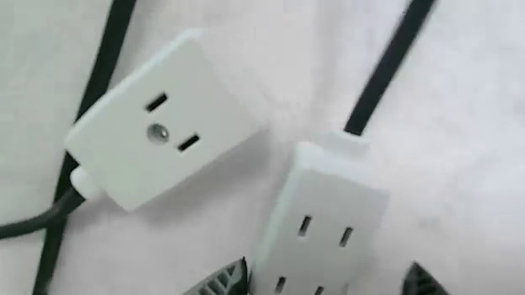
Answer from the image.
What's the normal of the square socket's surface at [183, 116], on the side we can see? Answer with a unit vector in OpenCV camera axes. (-0.04, 0.33, -0.94)
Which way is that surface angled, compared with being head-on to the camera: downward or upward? Down.
